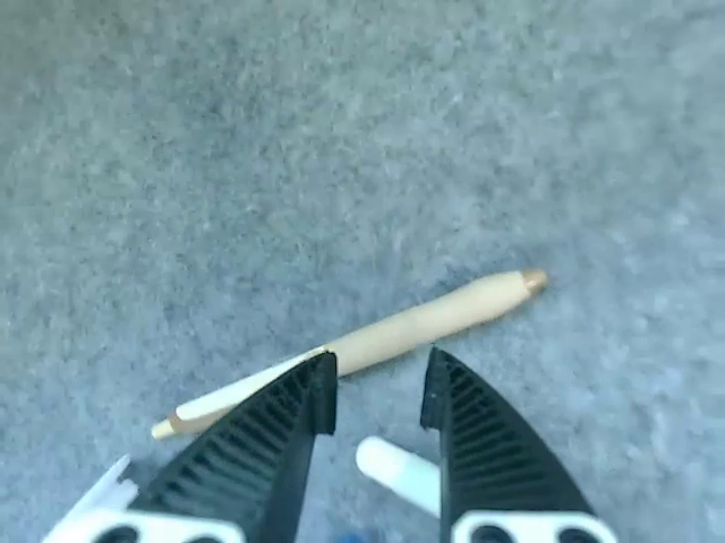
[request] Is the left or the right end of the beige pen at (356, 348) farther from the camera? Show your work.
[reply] Ends: right (548, 278); left (148, 424)
Axis, left to right (right, down, forward): x=0.84, y=-0.36, z=-0.40
Result: Left.
